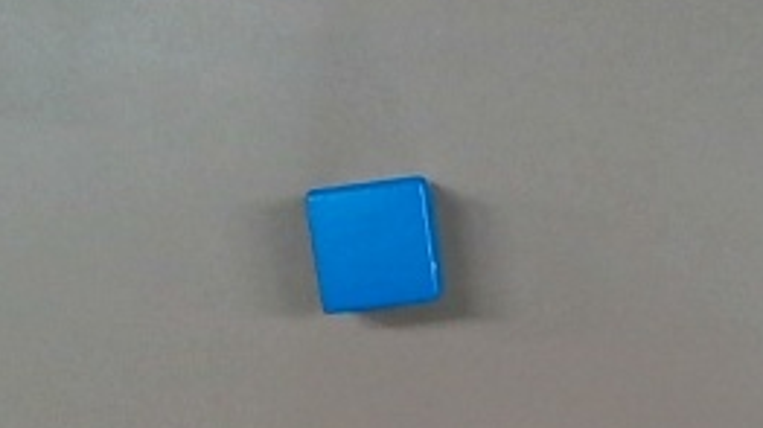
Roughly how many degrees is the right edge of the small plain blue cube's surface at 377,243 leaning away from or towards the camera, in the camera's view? 9 degrees towards
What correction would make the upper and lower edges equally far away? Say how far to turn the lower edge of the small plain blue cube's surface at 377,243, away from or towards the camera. turn it 2 degrees towards the camera
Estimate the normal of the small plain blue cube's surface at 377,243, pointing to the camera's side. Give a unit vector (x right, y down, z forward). [-0.15, 0.02, -0.99]
